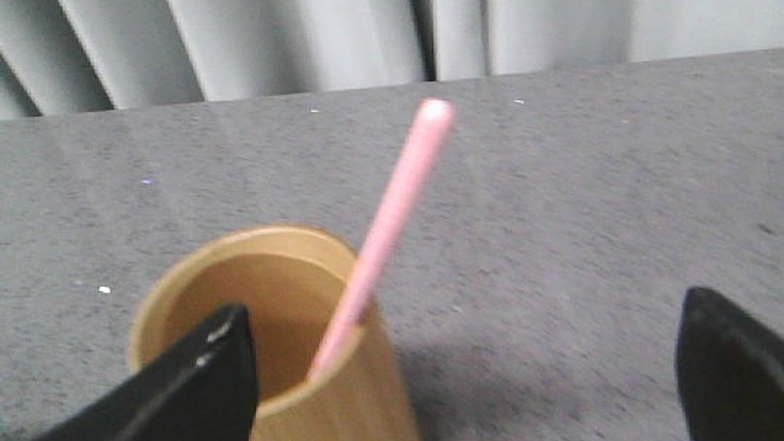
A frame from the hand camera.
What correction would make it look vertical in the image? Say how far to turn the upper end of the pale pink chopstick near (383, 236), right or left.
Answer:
Turn it left by 25°
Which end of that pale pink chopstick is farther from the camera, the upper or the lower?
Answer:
Lower
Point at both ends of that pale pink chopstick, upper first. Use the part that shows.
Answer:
(445, 101) and (316, 382)
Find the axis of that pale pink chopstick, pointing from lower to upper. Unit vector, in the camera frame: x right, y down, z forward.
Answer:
[0.30, -0.65, -0.70]
